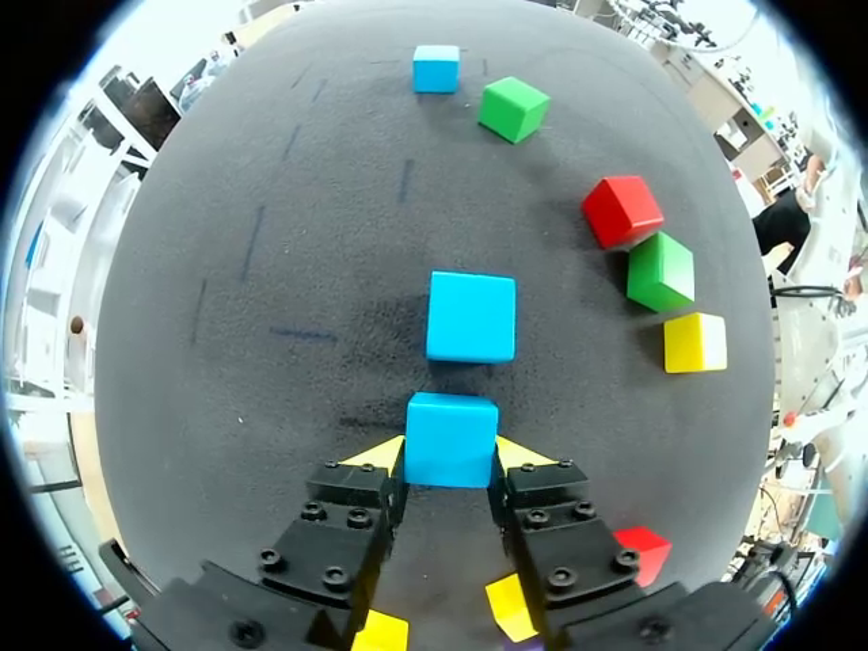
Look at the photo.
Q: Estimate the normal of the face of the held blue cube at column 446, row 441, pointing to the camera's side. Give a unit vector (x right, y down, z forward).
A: (-0.03, -0.09, -1.00)
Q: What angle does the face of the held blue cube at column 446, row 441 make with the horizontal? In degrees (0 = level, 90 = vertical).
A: 6°
